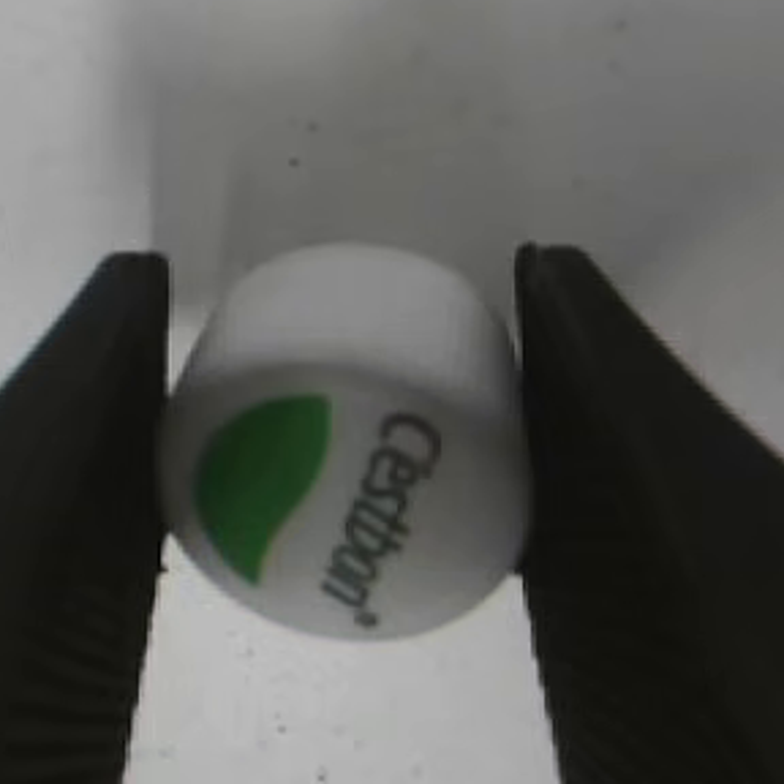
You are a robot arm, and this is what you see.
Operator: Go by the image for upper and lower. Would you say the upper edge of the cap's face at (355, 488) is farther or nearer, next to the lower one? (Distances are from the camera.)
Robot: Nearer.
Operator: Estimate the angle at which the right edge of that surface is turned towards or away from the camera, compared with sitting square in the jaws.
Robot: Towards by 9 degrees.
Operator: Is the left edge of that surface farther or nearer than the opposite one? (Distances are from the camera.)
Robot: Farther.
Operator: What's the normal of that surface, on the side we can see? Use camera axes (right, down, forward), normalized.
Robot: (-0.11, 0.52, -0.85)
